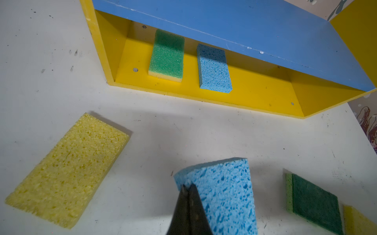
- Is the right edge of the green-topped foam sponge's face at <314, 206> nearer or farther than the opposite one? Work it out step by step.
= Normal (right, down, forward): x=0.29, y=-0.38, z=-0.88
Result: Farther
